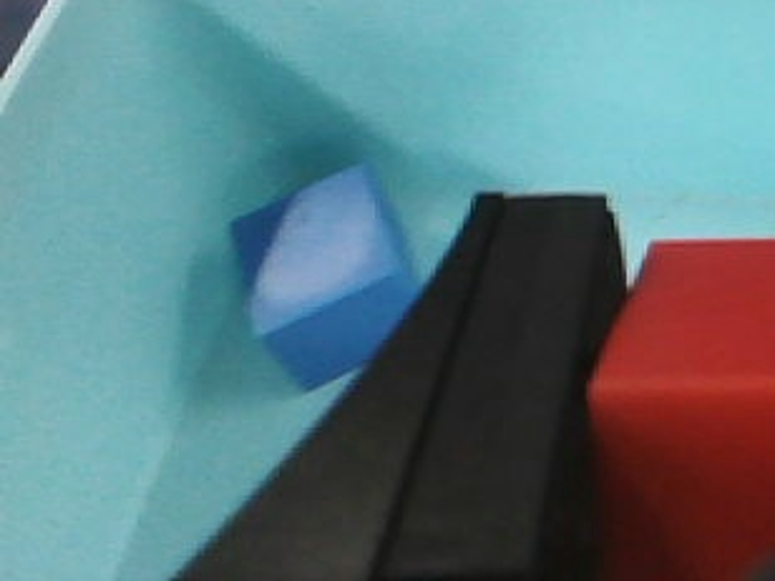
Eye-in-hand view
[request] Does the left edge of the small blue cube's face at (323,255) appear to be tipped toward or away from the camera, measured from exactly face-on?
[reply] away
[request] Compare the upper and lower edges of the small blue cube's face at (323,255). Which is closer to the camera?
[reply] lower
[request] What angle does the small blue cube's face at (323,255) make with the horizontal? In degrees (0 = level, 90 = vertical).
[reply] 4 degrees
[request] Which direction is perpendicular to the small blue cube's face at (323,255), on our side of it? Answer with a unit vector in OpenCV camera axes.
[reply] (-0.24, -0.39, -0.89)
